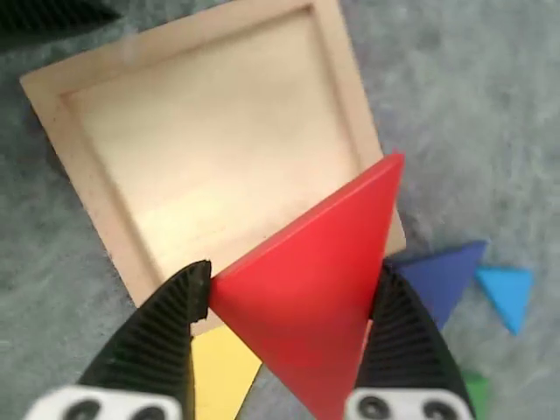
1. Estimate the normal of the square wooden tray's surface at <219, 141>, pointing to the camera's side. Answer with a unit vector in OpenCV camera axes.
[0.18, 0.22, -0.96]
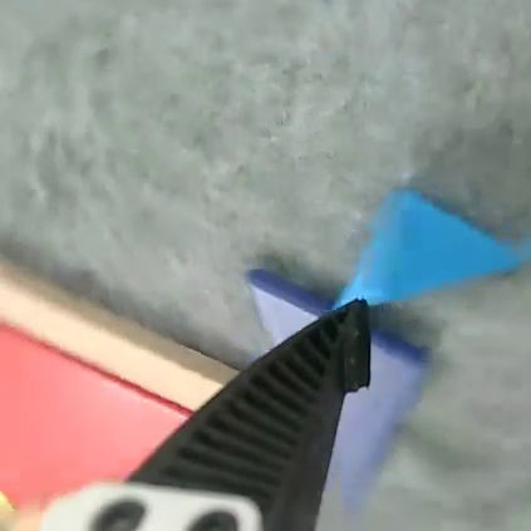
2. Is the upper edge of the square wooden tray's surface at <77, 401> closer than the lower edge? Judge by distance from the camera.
Yes.
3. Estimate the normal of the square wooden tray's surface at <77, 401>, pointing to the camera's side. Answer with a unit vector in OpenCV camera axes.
[-0.32, 0.21, -0.92]
